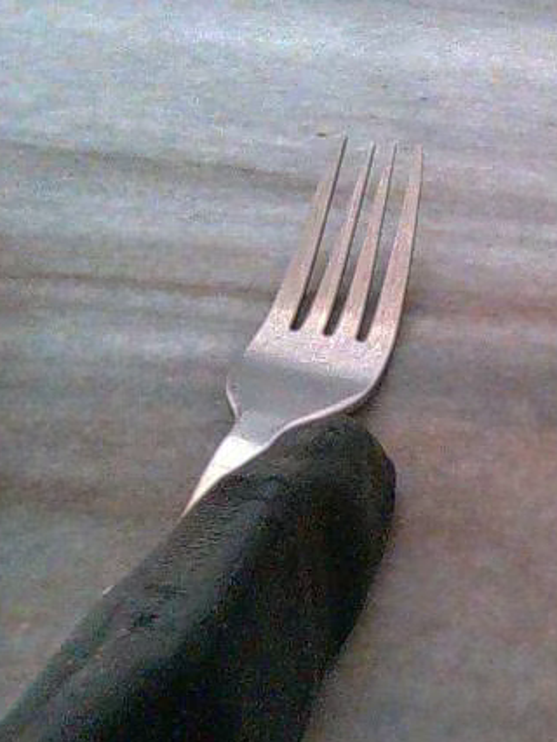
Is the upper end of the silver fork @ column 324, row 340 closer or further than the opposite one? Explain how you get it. Ends: upper column 455, row 182; lower column 184, row 509
Axis, lower to upper (right, down, forward): x=0.55, y=-0.68, z=0.49
Result: Further.
